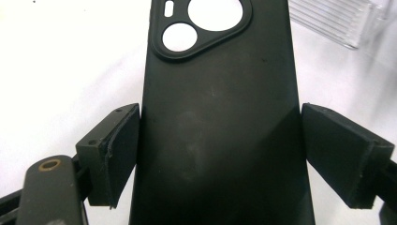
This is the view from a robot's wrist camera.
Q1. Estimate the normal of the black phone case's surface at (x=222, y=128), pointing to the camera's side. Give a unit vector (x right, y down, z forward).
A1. (-0.06, -0.27, -0.96)

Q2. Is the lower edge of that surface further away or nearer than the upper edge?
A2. nearer

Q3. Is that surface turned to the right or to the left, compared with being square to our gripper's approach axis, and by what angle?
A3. to the left by 4 degrees

